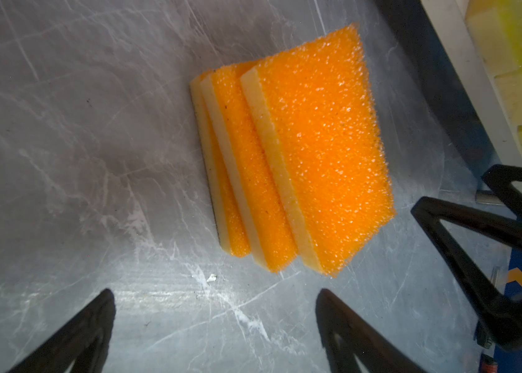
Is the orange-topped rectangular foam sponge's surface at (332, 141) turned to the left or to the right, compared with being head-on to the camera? to the right
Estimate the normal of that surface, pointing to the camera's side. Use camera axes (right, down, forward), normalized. x=0.56, y=0.08, z=-0.83
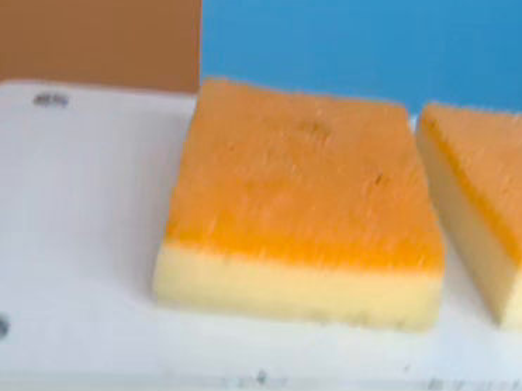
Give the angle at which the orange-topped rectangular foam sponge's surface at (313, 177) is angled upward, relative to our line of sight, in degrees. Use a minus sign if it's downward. 69
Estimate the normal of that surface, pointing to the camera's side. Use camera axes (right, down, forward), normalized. x=0.08, y=-0.92, z=-0.37
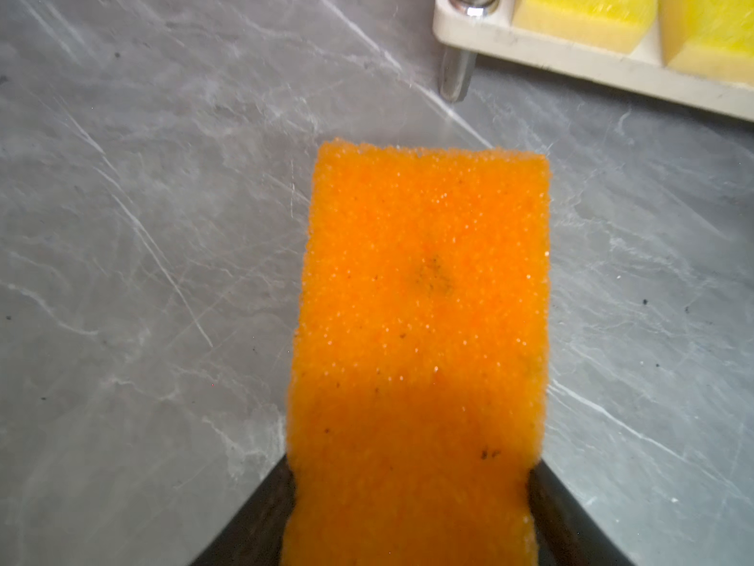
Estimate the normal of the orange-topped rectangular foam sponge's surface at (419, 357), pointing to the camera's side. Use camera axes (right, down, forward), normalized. x=-0.09, y=-0.17, z=-0.98
